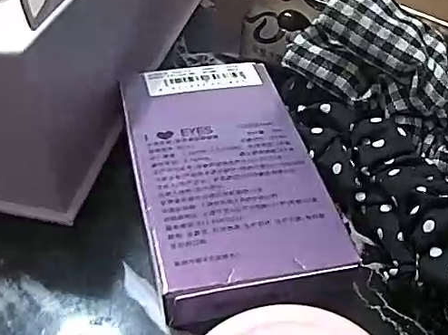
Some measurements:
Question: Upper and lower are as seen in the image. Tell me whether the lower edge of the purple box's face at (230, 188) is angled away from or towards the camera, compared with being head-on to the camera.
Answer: towards the camera

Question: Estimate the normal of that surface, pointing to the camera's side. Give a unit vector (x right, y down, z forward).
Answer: (0.07, -0.72, -0.69)

